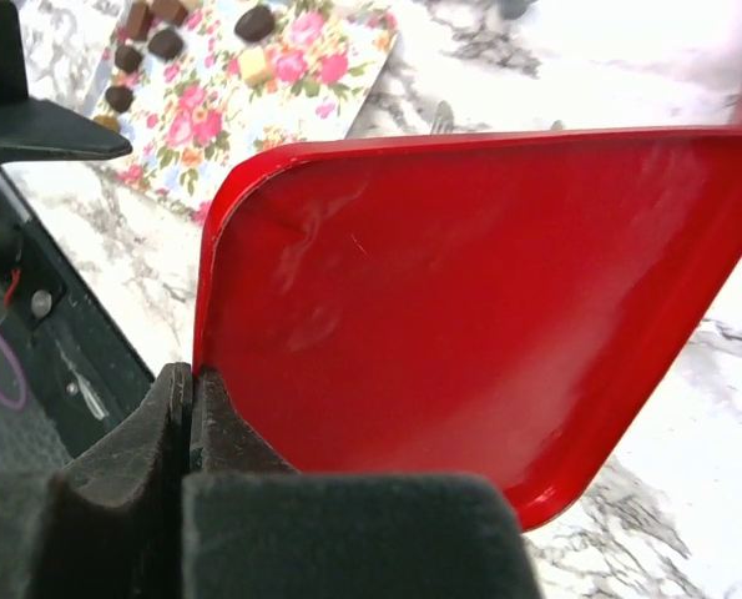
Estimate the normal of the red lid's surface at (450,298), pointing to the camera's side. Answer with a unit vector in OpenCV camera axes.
x=0.51, y=0.52, z=-0.69
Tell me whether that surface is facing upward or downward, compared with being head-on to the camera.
Down.
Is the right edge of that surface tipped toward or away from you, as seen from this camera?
Away.
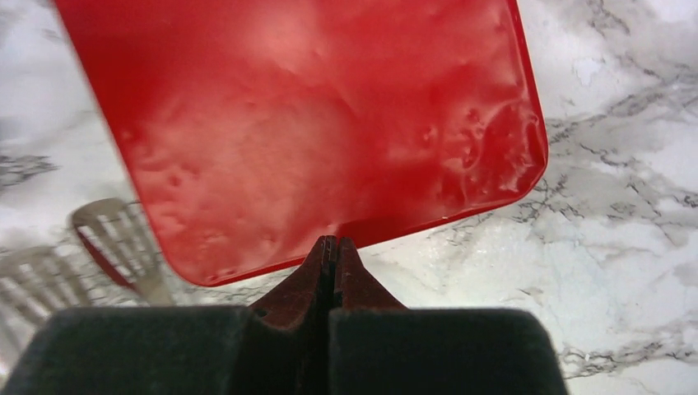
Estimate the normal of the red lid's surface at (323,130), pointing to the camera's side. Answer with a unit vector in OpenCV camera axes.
x=-0.09, y=0.19, z=-0.98
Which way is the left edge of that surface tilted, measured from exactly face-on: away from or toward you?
Away.
